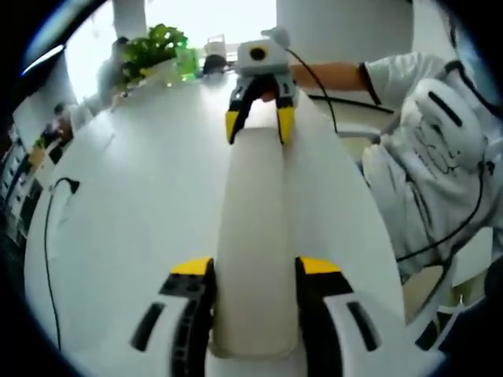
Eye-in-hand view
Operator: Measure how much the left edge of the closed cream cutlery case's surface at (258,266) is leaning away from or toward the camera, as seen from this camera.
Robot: Away from the camera by 1°
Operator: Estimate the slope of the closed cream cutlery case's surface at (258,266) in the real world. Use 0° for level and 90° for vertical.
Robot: 7°
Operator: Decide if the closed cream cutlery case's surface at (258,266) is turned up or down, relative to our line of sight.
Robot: Up
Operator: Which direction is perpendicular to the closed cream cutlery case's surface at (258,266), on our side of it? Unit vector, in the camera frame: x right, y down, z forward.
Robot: x=-0.04, y=-0.70, z=-0.72
